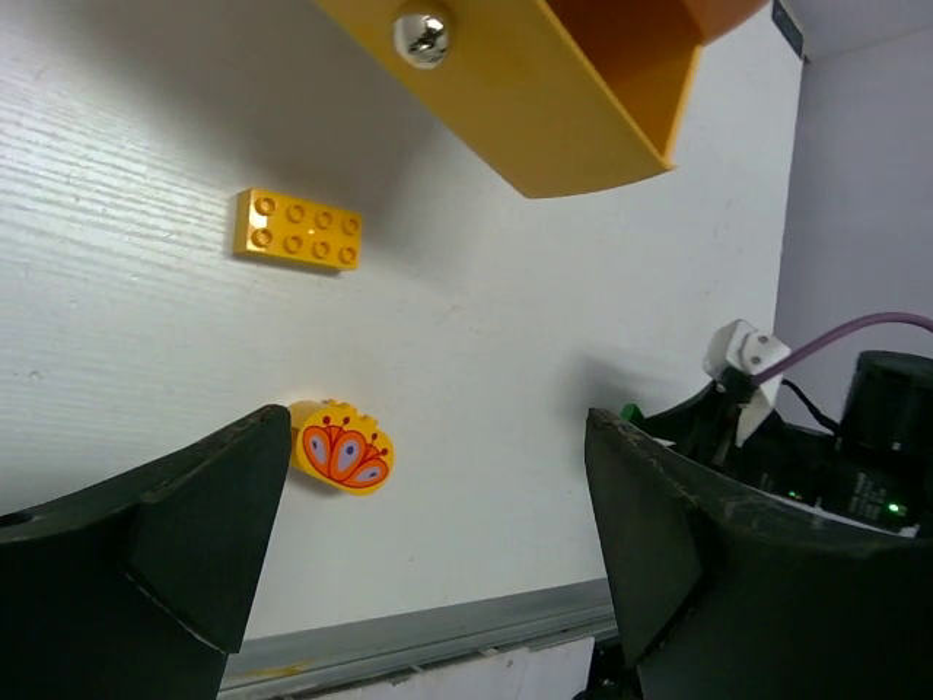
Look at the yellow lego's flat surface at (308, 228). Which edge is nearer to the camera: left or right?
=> left
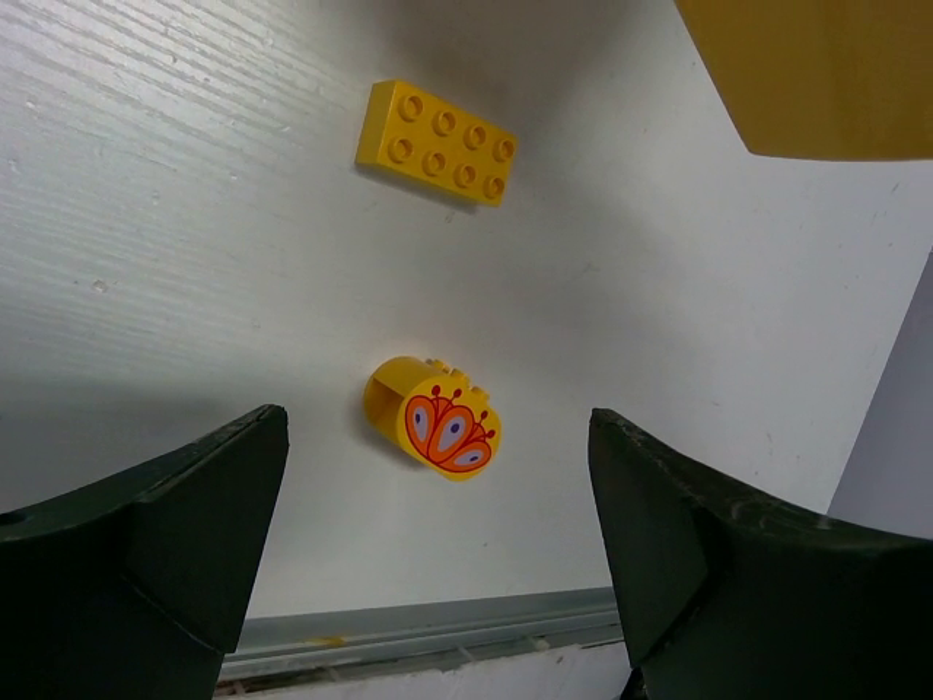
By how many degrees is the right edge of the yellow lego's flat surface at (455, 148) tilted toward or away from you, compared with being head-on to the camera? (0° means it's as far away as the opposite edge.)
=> away by 34 deg
